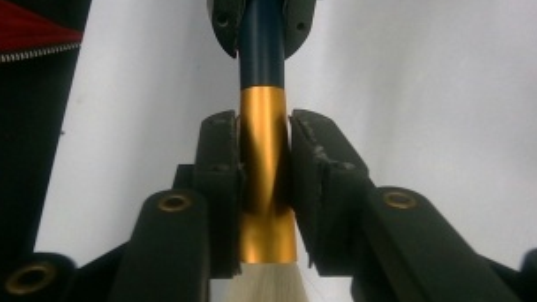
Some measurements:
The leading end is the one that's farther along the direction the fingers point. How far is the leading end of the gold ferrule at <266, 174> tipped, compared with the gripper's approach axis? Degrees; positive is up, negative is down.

62

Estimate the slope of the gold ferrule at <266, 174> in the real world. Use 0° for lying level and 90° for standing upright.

1°

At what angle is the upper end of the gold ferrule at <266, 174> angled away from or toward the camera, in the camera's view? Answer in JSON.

{"direction": "away", "degrees": 7}

